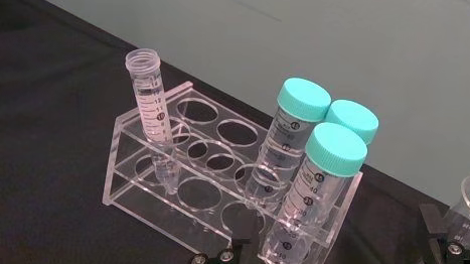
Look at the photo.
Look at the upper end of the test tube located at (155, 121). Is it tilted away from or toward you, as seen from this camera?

toward me

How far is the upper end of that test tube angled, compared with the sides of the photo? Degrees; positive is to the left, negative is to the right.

14

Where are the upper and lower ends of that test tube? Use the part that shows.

(138, 49) and (173, 193)

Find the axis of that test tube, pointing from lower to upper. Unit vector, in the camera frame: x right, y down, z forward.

[-0.09, -0.76, -0.65]

